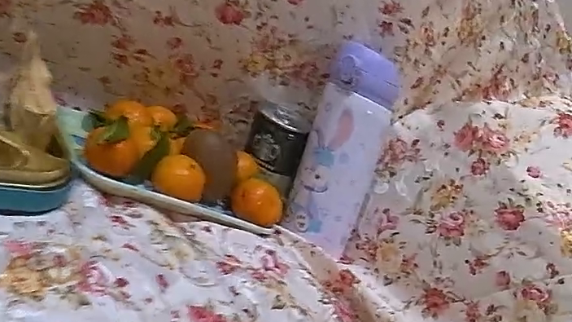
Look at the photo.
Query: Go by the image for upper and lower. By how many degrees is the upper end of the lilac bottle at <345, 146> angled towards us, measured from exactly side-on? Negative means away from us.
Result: 4
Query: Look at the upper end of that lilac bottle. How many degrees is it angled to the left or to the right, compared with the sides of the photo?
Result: Right by 18 degrees
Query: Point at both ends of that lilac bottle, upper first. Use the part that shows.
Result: <372, 49> and <311, 243>
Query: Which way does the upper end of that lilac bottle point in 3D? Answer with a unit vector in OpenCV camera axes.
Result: (0.35, -0.93, -0.13)
